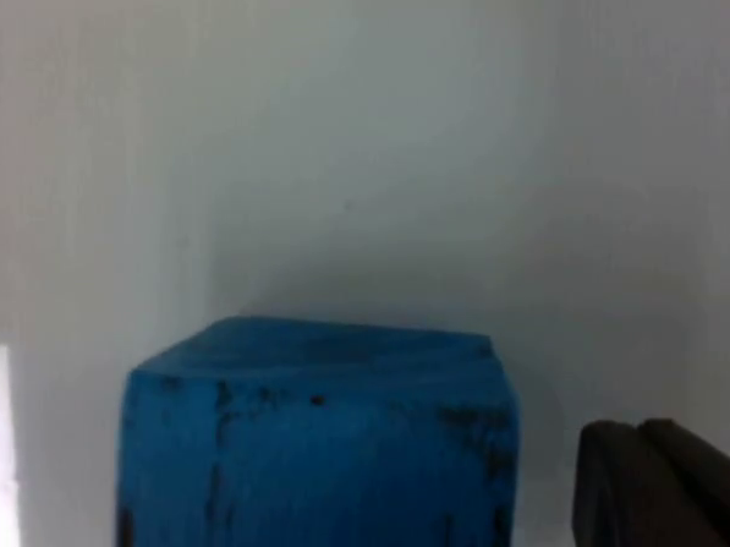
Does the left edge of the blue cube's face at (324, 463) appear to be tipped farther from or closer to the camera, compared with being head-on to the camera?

Farther

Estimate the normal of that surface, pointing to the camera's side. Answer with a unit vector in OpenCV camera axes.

x=-0.11, y=-0.01, z=-0.99

